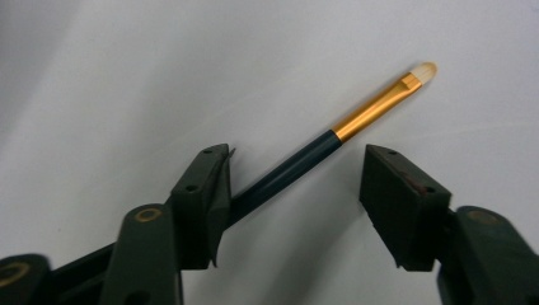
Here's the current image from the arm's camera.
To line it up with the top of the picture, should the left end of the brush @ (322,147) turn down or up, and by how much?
turn it up by 37 degrees
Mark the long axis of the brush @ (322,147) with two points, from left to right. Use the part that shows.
(224,220) and (434,64)
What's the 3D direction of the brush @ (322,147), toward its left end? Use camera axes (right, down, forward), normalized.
x=-0.80, y=0.60, z=0.05
